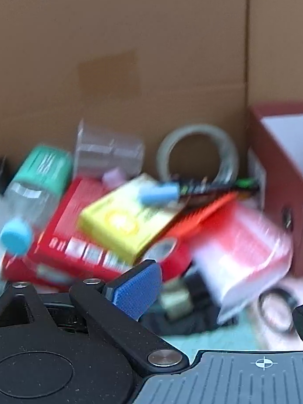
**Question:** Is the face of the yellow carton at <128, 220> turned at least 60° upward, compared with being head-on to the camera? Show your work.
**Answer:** Normal (right, down, forward): [0.34, -0.76, -0.56]
Result: no

